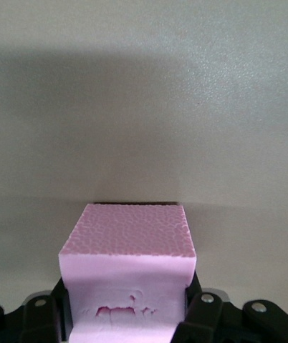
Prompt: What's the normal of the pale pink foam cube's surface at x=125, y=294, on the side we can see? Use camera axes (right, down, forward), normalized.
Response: [-0.02, 0.25, -0.97]

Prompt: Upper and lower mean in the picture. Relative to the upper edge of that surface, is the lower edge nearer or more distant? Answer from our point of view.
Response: more distant

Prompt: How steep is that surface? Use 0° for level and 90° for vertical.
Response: 4 degrees

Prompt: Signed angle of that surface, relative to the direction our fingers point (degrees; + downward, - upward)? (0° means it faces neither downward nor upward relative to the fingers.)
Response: 8

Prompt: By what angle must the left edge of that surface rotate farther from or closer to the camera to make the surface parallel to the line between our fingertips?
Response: turn it closer to the camera by 1 degree

